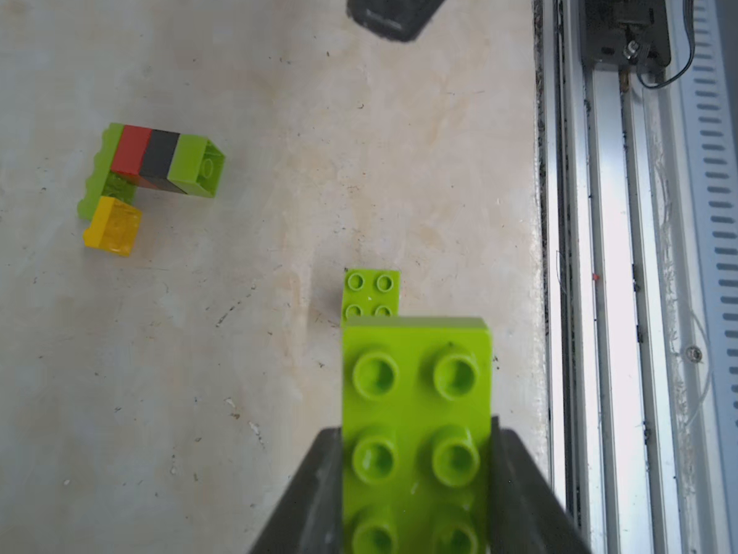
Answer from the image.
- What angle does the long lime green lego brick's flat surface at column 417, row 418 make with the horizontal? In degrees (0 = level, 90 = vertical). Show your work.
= Normal (right, down, forward): x=-0.12, y=0.07, z=-0.99
Up: x=-0.04, y=-0.11, z=-0.99
Result: 12 degrees
